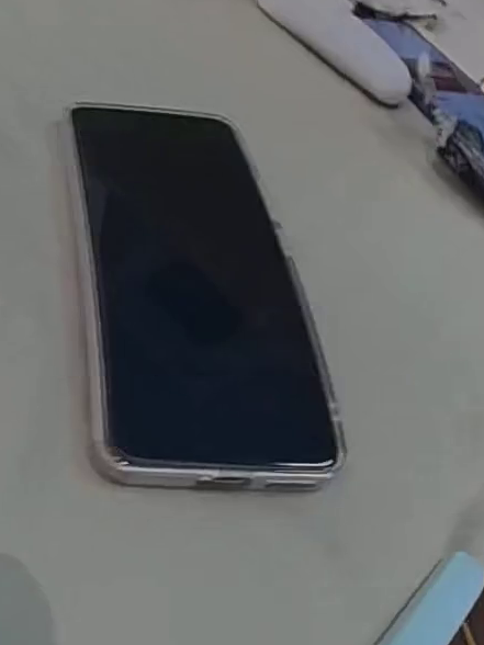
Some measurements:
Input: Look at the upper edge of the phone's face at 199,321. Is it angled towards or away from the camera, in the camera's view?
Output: Away from the camera
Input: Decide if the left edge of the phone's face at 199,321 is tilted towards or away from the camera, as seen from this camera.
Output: Towards the camera
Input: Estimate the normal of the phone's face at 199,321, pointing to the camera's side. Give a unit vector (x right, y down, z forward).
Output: [0.36, -0.60, -0.71]
